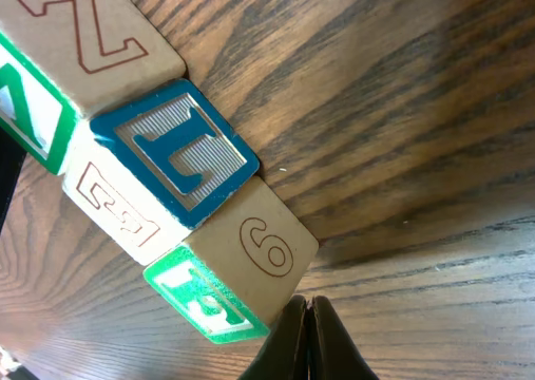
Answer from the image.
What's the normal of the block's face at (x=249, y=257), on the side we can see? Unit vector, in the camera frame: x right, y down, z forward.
(0.56, -0.34, -0.75)

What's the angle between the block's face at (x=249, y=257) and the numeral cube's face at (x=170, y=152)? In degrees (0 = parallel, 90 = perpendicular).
2 degrees.

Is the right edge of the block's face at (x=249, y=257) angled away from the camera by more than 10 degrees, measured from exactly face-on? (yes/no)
Yes.

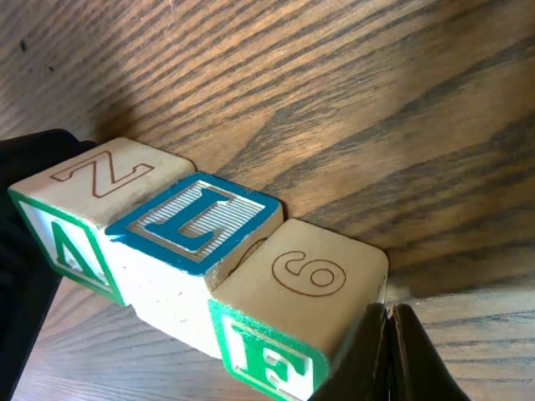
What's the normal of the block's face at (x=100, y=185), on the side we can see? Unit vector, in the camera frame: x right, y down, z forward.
(-0.11, -0.78, -0.62)

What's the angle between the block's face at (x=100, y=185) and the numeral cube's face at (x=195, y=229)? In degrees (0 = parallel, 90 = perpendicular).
3 degrees.

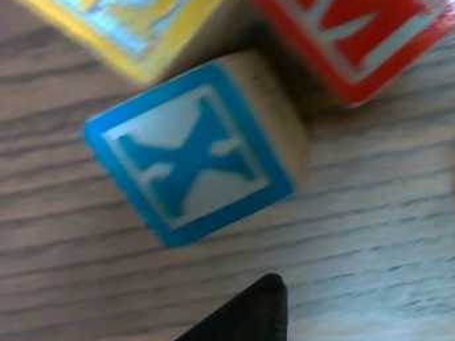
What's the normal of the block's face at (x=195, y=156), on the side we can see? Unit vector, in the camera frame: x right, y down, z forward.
(-0.27, 0.32, -0.91)

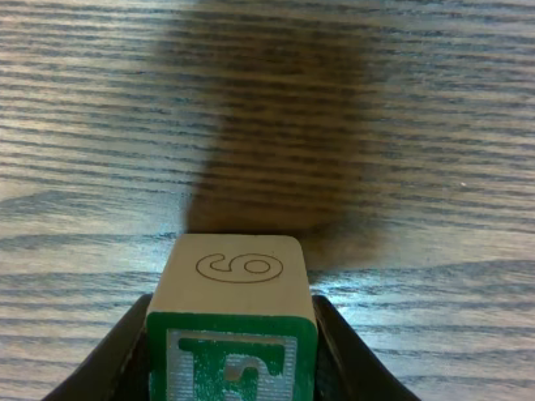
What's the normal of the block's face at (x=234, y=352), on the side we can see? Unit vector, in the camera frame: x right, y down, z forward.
(0.03, 0.28, -0.96)

